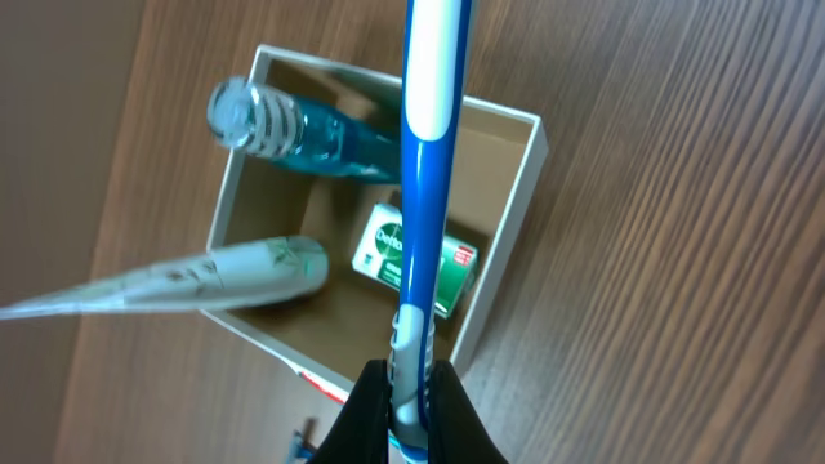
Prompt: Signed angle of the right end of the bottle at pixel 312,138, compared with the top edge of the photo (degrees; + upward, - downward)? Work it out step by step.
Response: Ends: right 403,168; left 208,104
Result: -18

